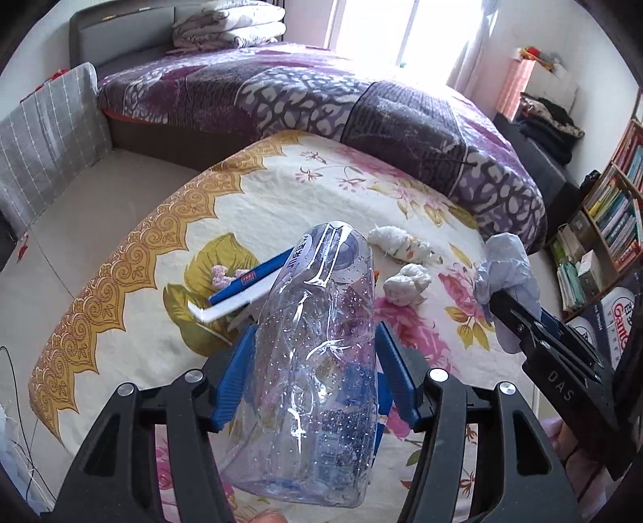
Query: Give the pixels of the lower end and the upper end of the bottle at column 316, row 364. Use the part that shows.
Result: column 295, row 502 and column 335, row 221
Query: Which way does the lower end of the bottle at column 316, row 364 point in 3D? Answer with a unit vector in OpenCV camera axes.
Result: [-0.11, 0.71, -0.69]
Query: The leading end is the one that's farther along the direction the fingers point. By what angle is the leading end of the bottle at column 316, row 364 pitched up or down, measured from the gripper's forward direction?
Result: 32° up
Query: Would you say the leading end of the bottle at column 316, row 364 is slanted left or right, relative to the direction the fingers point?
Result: right
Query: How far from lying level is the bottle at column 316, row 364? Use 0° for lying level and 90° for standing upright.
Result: 7°
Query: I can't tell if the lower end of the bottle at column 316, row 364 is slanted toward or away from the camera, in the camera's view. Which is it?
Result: toward
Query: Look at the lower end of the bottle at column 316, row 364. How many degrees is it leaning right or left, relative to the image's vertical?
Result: 8° left
